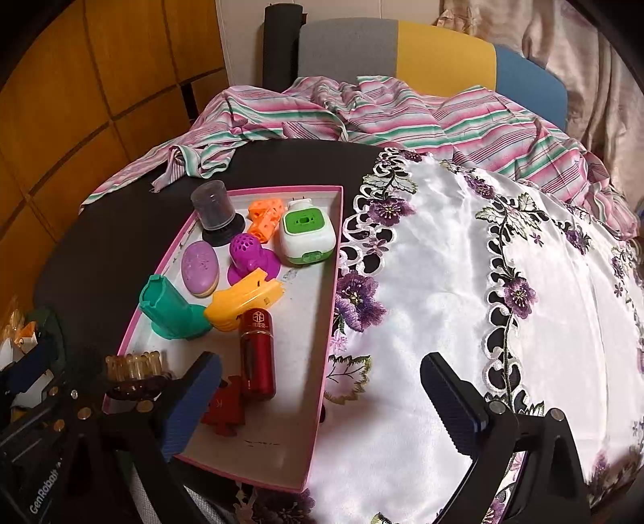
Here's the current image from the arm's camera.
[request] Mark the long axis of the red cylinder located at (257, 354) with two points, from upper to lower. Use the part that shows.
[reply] (253, 307) and (262, 400)
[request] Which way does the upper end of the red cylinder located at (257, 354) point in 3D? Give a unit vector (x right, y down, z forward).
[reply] [-0.18, -0.78, 0.59]
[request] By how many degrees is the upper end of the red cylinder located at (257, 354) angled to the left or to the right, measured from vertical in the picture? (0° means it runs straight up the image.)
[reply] To the left by 5 deg
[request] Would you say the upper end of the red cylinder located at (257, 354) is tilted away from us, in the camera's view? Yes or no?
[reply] Yes
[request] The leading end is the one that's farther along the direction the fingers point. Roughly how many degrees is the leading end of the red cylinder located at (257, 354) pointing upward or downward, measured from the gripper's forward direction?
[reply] Upward by 43 deg
